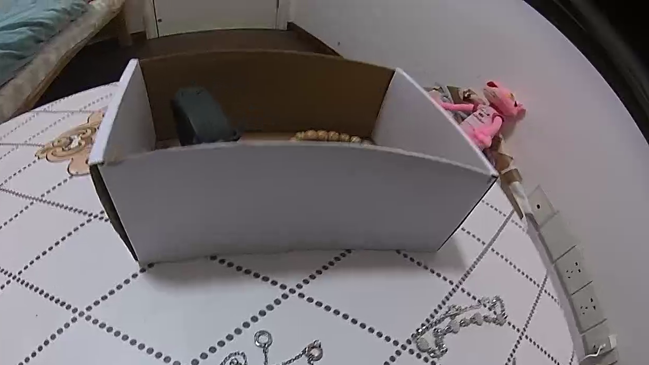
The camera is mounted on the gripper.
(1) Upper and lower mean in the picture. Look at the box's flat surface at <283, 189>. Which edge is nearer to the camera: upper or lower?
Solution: upper
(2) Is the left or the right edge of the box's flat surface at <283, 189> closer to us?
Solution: left
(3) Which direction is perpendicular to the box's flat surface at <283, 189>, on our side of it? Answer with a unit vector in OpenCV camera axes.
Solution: (0.25, 0.69, -0.68)
